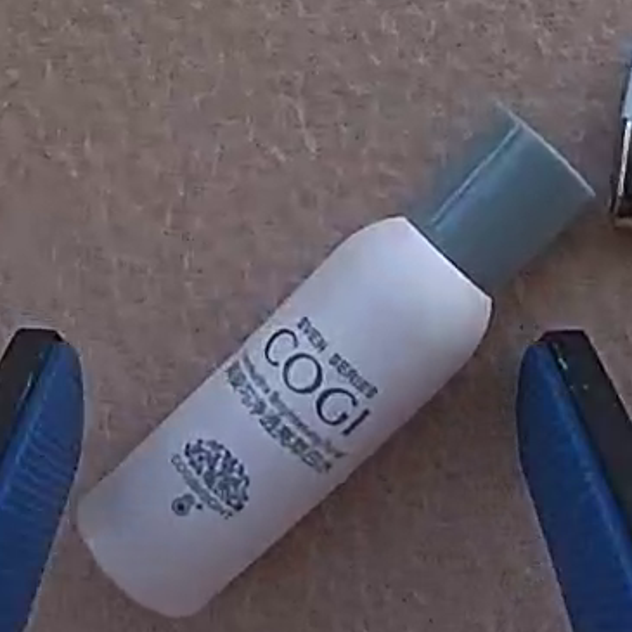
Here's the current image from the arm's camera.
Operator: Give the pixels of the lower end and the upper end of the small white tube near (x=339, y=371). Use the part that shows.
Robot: (x=117, y=585) and (x=552, y=147)
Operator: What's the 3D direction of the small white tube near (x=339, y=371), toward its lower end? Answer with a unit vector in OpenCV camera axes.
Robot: x=-0.69, y=0.71, z=0.10
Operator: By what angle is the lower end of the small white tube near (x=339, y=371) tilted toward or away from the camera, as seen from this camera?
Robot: 8 degrees away from the camera
